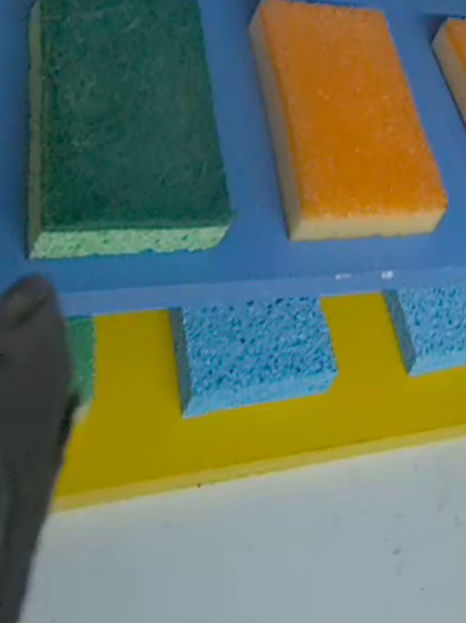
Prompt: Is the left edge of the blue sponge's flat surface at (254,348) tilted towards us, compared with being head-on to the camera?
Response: yep

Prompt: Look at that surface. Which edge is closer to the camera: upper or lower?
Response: lower

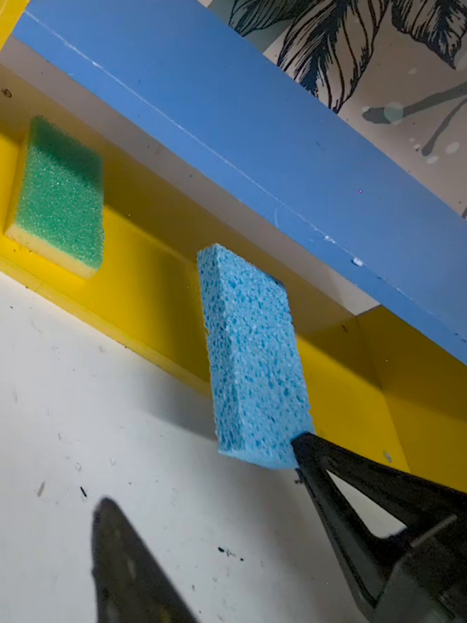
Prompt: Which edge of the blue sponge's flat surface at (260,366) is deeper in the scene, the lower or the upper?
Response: upper

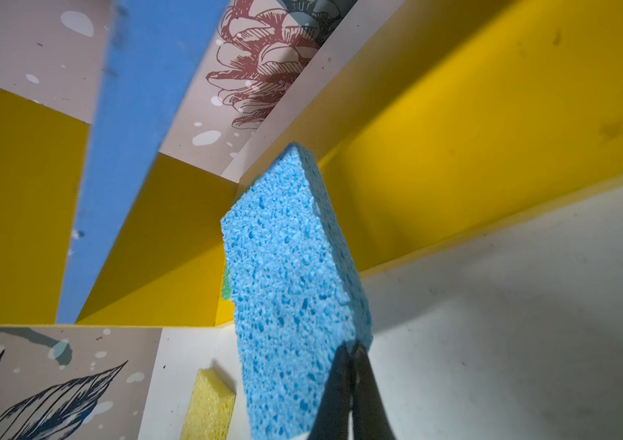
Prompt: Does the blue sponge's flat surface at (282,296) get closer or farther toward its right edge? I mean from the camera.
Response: closer

